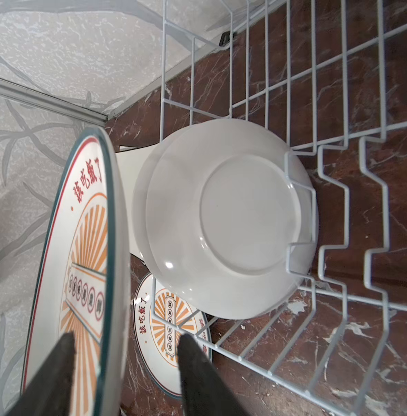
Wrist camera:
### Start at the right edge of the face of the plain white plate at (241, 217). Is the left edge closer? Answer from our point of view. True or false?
True

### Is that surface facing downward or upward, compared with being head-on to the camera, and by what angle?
Up by 5°

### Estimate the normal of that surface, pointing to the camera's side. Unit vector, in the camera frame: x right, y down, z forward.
(0.44, -0.11, -0.89)

